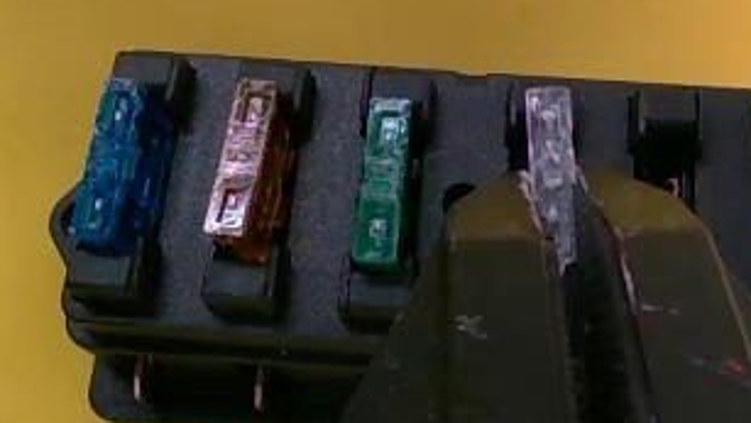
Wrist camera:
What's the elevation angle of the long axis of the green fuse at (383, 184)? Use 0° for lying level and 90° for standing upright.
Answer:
2 degrees
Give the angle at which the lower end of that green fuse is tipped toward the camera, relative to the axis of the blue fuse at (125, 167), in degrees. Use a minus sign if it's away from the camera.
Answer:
-4
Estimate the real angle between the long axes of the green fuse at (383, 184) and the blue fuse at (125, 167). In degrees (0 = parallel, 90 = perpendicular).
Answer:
5 degrees
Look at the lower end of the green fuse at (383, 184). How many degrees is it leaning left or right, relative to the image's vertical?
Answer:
6 degrees left
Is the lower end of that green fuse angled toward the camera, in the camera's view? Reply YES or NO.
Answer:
YES
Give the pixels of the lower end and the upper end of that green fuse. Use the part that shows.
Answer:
(375, 270) and (392, 98)
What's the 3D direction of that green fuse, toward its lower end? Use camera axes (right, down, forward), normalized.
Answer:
[-0.09, 0.95, -0.31]
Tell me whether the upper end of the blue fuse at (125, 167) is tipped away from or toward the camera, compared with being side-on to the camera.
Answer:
away
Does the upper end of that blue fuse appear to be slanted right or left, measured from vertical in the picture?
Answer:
right
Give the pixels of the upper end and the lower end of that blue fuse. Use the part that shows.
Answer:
(140, 81) and (109, 254)
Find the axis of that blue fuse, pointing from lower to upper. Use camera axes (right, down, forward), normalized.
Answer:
[0.04, -0.93, 0.37]
